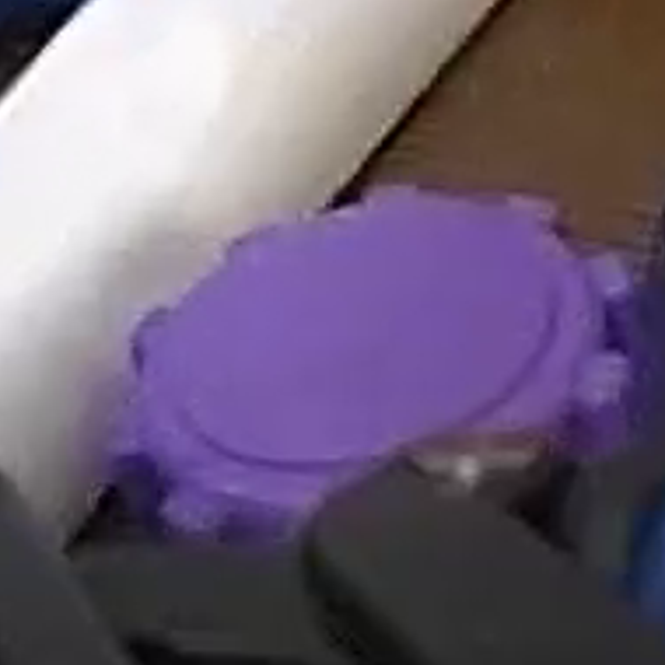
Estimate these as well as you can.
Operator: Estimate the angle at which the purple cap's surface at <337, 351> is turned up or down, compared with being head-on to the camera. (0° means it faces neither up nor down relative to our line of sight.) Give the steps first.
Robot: Normal (right, down, forward): [-0.28, -0.79, -0.55]
Result: 55 degrees up.
